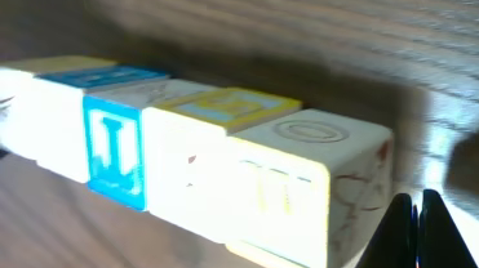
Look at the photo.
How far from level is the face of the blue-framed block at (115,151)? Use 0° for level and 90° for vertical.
2 deg
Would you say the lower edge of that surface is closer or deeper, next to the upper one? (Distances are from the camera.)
deeper
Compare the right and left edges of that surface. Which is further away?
the left edge
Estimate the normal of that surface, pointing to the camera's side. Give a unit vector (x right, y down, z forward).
[-0.70, 0.26, -0.66]
